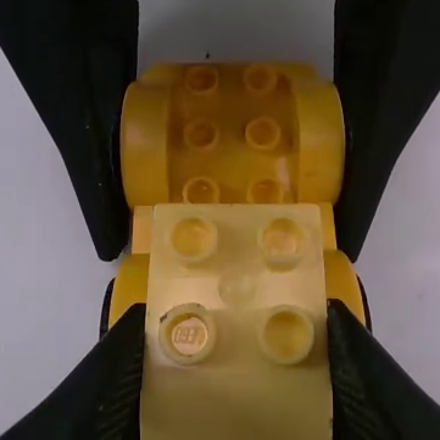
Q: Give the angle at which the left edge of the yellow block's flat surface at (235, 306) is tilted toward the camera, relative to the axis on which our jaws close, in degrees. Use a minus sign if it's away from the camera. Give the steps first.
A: Normal (right, down, forward): [-0.02, -0.31, -0.95]
Line between the fingertips: [1.00, -0.01, -0.04]
Result: 1
